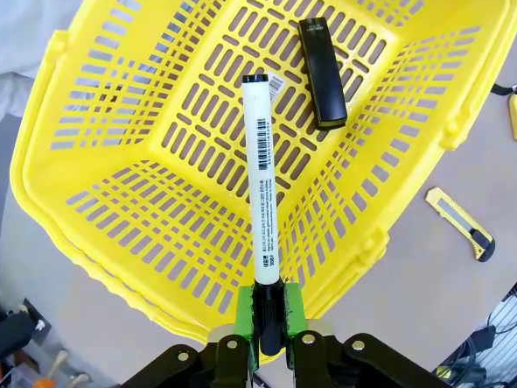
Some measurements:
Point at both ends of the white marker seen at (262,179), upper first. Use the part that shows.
(257,74) and (267,284)
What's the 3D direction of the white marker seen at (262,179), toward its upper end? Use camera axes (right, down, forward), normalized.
x=-0.05, y=-0.92, z=-0.38
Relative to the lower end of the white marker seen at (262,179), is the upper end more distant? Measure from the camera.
nope
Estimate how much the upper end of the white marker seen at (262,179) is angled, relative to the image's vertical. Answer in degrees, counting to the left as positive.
3
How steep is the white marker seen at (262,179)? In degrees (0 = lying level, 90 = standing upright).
8°
